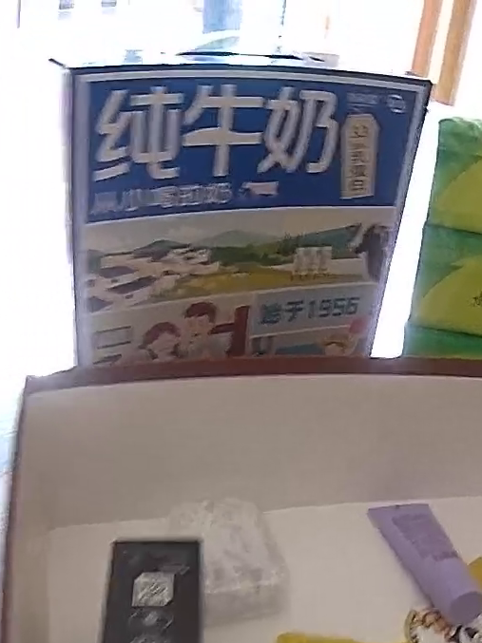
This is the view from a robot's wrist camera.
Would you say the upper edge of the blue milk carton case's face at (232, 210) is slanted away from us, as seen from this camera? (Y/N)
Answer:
N
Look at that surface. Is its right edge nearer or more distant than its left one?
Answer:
More distant.
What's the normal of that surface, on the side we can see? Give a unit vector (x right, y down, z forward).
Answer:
(0.38, 0.44, -0.81)
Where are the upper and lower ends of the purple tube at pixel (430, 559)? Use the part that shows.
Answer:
(386, 496) and (473, 623)
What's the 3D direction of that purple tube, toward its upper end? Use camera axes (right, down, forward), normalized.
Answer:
(-0.19, -0.28, 0.94)
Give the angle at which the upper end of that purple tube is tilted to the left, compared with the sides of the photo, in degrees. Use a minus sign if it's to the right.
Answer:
34
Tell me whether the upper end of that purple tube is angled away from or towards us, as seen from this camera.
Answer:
Away.
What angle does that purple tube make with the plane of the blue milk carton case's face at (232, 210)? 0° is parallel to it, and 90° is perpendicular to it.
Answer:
74°.
